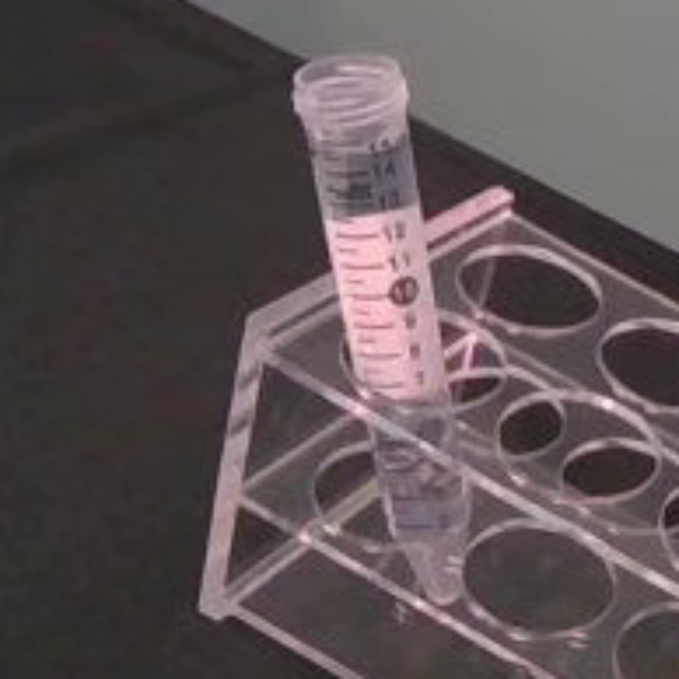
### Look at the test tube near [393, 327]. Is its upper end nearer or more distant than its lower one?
nearer

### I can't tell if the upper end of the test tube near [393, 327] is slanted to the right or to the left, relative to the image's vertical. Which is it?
left

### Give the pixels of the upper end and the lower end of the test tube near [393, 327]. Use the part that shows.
[343, 55] and [445, 602]

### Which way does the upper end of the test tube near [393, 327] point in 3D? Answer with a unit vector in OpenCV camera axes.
x=-0.18, y=-0.84, z=-0.52

